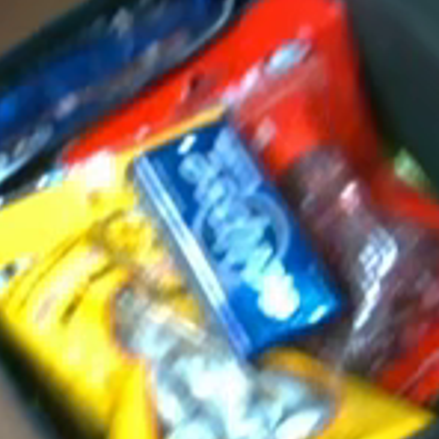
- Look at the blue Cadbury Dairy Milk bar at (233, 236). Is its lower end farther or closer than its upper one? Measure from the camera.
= Closer
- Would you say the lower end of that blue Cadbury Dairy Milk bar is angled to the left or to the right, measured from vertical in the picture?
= Right
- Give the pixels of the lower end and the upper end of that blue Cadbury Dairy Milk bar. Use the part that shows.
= (299, 337) and (166, 136)
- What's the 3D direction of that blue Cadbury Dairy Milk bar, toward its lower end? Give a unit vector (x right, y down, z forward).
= [0.53, 0.81, -0.25]
